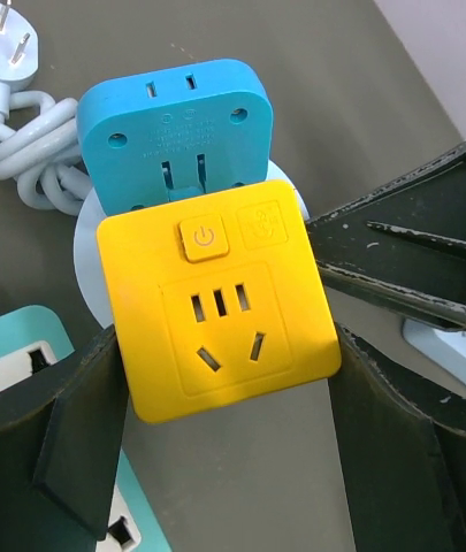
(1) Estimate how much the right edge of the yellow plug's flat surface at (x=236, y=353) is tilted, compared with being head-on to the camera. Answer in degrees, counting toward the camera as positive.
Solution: -5
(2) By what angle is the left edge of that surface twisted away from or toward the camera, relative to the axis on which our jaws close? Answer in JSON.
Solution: {"direction": "toward", "degrees": 5}
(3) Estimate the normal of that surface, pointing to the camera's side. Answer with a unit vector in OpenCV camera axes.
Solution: x=0.08, y=-0.18, z=-0.98
